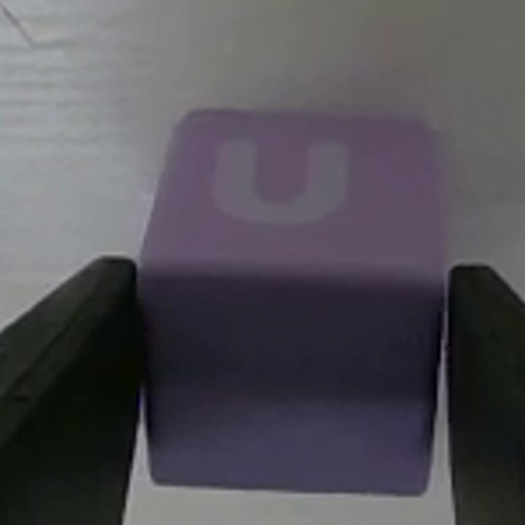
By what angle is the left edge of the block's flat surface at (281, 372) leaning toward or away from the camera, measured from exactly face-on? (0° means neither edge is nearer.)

5° away

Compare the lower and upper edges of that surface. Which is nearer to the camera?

Upper

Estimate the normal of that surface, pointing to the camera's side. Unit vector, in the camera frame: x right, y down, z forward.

[-0.09, 0.55, -0.83]

